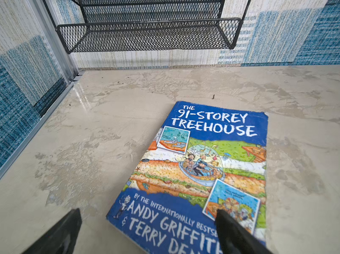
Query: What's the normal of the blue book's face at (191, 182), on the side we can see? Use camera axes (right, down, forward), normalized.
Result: [-0.04, -0.71, -0.70]
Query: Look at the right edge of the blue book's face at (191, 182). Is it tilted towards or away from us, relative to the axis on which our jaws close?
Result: towards
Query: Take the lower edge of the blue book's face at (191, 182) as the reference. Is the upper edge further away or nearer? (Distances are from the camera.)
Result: further away
